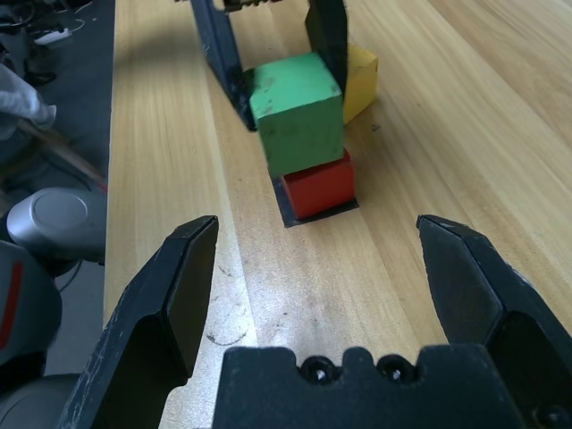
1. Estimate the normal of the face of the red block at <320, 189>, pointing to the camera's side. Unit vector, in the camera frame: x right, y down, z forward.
x=0.27, y=0.73, z=-0.63
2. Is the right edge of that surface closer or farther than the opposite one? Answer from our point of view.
farther
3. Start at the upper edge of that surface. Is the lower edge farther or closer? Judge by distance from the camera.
farther
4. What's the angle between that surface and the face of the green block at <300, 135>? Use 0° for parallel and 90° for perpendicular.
2 degrees
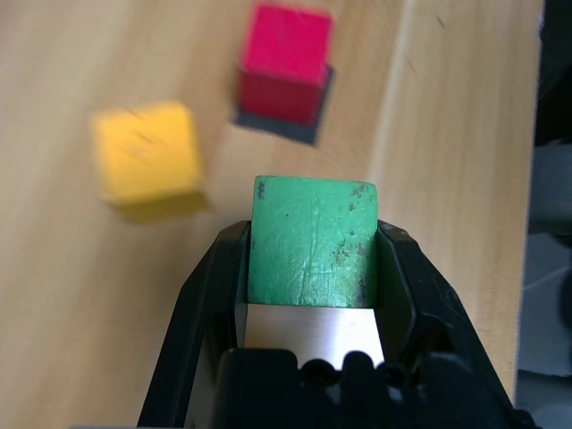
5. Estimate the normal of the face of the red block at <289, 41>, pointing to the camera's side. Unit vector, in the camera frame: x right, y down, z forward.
x=0.05, y=-0.22, z=-0.97
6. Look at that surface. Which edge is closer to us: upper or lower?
lower
